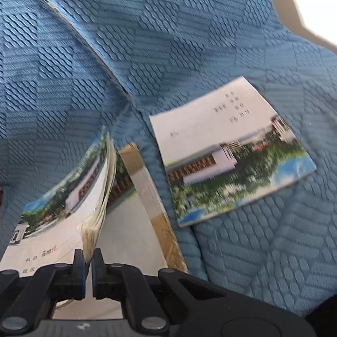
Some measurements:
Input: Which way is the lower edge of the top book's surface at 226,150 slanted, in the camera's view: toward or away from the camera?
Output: Toward
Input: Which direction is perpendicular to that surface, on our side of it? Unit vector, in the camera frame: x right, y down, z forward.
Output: x=-0.36, y=-0.57, z=-0.74
